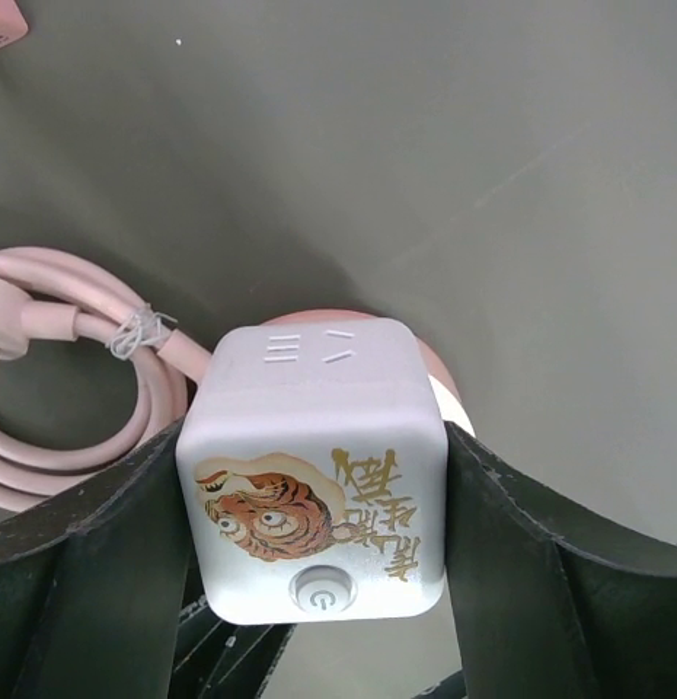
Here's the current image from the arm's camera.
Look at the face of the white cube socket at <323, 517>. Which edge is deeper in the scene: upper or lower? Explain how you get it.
Normal (right, down, forward): (-0.02, 0.33, -0.94)
Result: lower
